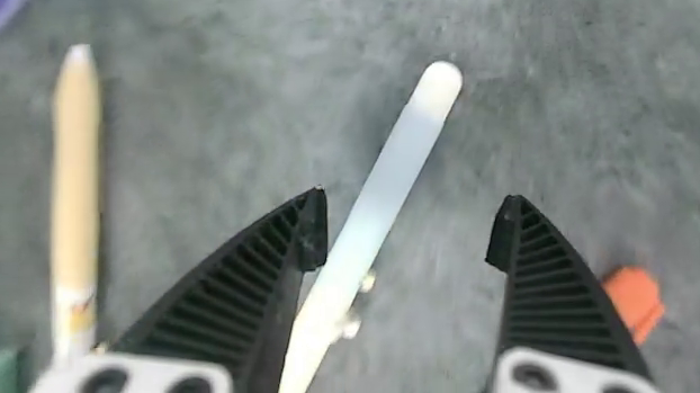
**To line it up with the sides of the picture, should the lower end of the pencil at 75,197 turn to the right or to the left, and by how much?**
turn it right by 1 degree

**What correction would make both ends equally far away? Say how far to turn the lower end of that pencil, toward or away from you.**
turn it toward me by 8 degrees

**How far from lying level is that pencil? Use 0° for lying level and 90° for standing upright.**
0 degrees

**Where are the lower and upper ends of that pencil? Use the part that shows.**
73,360 and 78,44

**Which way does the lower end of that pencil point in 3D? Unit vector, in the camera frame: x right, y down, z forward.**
x=-0.01, y=0.99, z=0.13

